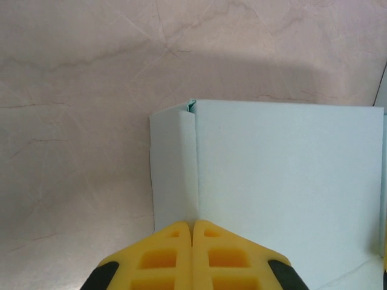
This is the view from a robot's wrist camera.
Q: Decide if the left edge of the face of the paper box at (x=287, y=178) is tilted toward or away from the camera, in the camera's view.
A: Toward the camera
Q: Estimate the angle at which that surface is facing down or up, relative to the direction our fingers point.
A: Up by 23 degrees
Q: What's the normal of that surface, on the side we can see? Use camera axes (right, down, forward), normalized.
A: [0.43, 0.04, -0.90]
